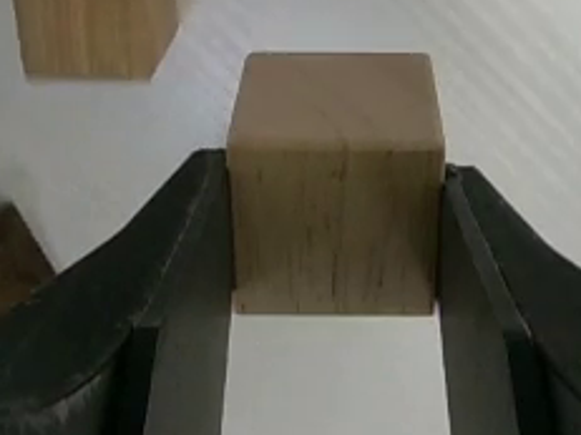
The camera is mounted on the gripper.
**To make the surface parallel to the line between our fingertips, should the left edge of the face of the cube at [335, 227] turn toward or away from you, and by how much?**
turn it 1 degree toward me

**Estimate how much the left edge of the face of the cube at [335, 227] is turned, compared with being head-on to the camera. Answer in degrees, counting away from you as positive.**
1

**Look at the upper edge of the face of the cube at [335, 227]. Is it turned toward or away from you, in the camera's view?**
toward me

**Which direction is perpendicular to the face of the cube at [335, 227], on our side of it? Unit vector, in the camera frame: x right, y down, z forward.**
[-0.06, 0.57, -0.82]

